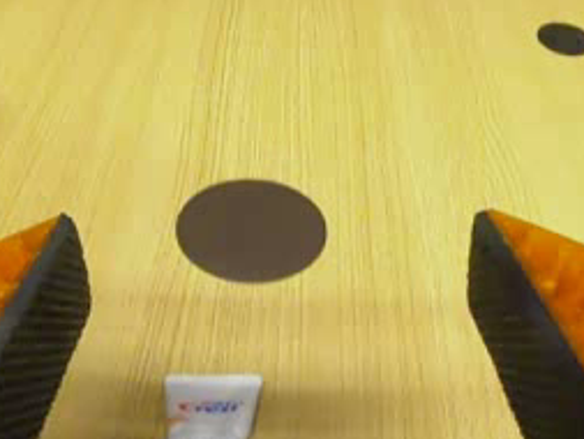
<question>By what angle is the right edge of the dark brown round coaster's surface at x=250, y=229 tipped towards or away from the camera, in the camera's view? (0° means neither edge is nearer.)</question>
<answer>0°.</answer>
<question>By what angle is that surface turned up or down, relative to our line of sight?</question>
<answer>35° up.</answer>
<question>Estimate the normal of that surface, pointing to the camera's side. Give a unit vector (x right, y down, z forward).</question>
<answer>[0.04, -0.59, -0.81]</answer>
